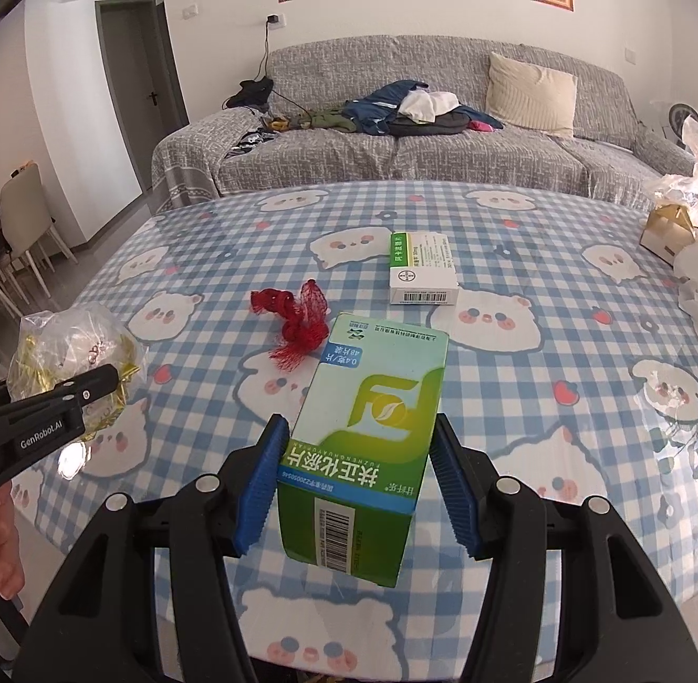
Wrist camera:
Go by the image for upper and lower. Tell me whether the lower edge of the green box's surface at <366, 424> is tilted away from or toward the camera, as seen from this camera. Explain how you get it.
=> Normal (right, down, forward): (-0.13, -0.62, -0.77)
Result: Toward the camera.
